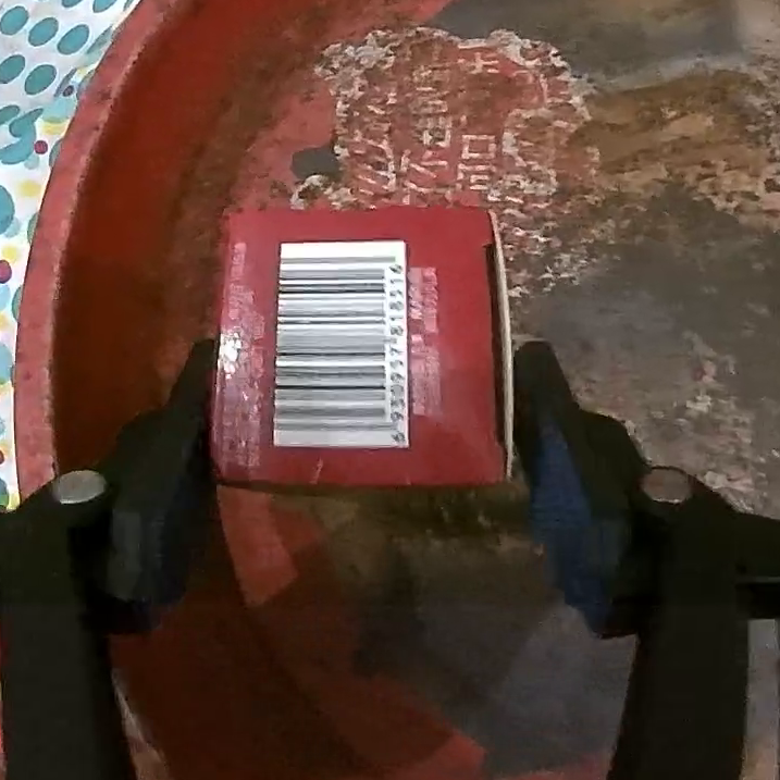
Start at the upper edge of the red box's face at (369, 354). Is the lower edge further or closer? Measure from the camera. closer
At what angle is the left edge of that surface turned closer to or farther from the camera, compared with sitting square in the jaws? 1 deg closer
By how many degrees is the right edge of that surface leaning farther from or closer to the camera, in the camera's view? 2 deg farther
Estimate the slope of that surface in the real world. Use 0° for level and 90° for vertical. 7 deg
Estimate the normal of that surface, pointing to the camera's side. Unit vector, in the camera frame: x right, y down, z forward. x=0.07, y=-0.20, z=-0.98
